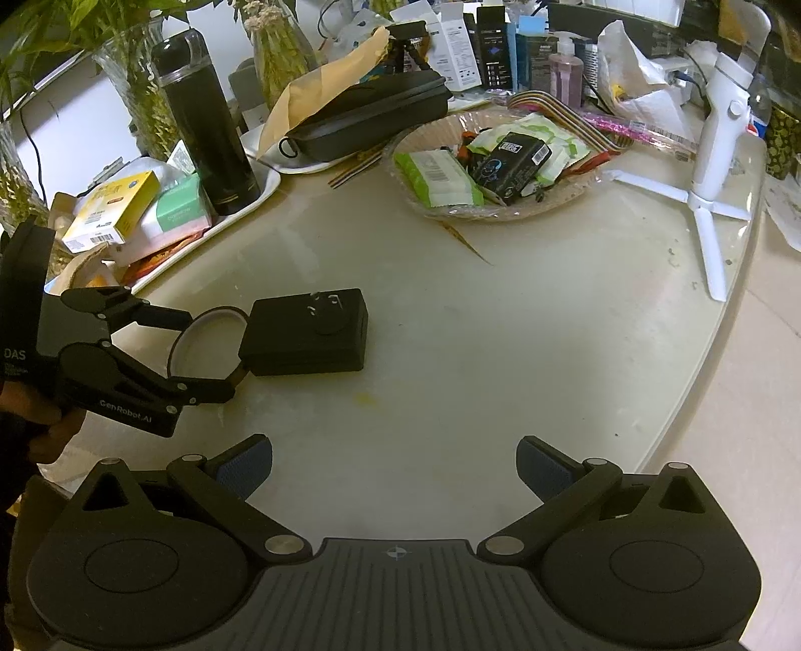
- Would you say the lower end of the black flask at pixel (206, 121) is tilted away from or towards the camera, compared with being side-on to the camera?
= Away from the camera
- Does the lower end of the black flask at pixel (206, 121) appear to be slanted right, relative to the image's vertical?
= Yes
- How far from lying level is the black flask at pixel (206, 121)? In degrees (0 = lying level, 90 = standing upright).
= 88 deg
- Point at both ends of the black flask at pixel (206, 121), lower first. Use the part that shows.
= (241, 209) and (175, 34)
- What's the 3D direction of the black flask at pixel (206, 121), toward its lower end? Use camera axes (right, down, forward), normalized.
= (0.11, 0.64, 0.76)
